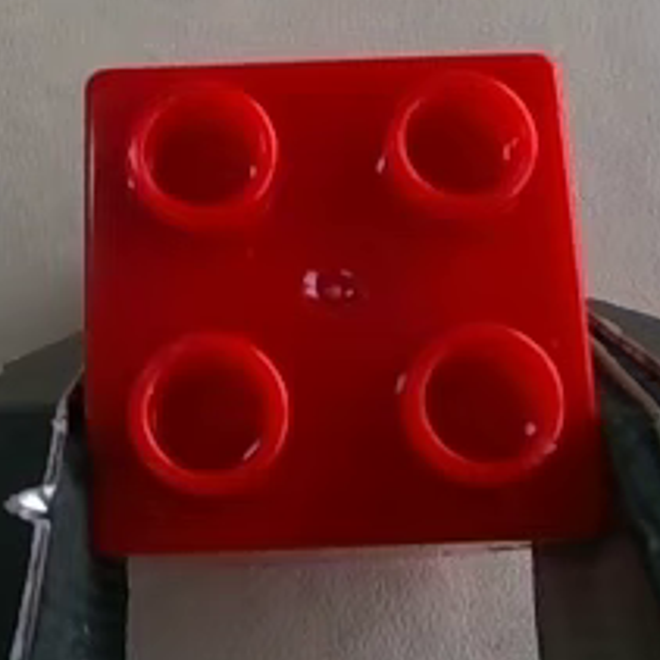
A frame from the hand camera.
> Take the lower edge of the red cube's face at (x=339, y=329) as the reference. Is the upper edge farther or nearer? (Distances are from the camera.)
farther
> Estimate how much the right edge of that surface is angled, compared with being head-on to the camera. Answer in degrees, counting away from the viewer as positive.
1
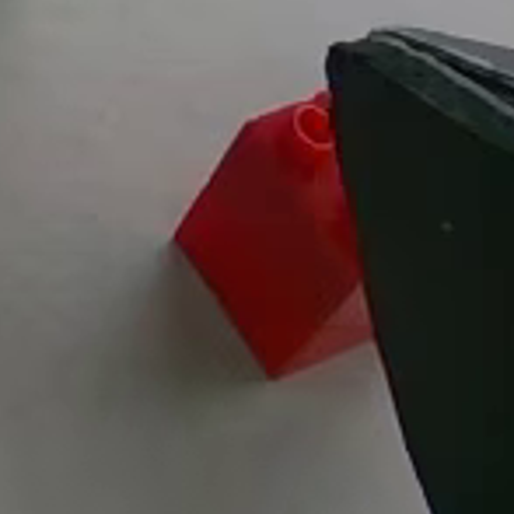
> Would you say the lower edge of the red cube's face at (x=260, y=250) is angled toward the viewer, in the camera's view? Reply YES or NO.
NO
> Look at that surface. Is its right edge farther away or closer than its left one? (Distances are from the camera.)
closer
